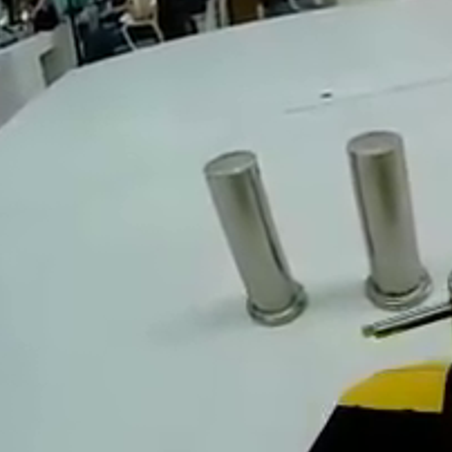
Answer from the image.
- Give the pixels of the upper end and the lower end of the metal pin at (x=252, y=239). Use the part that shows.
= (x=227, y=153) and (x=283, y=323)
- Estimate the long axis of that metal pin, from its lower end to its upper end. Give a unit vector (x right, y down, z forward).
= [-0.28, -0.83, -0.48]
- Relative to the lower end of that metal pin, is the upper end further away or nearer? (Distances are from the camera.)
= Nearer.
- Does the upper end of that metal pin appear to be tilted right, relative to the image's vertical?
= No.
